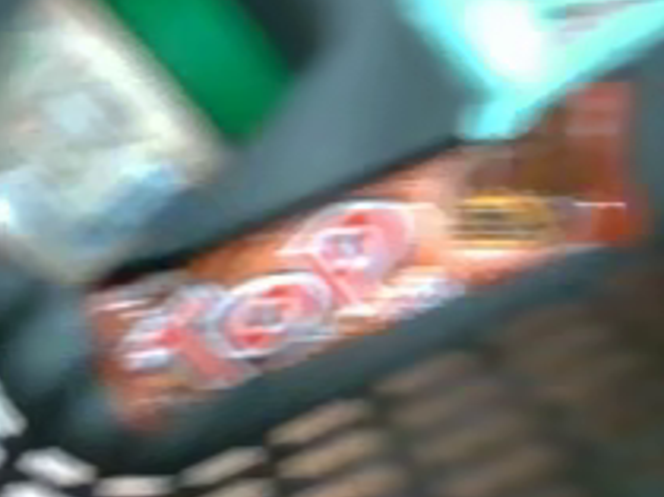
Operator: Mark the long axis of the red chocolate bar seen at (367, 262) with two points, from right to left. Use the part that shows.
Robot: (651, 150) and (100, 368)
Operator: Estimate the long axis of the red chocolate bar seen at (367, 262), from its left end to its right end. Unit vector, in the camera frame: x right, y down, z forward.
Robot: x=0.93, y=-0.36, z=0.08
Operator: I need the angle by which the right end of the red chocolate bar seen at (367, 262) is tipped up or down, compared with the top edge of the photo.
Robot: 22 deg up
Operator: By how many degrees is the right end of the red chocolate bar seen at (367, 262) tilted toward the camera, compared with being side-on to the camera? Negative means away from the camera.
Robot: -7
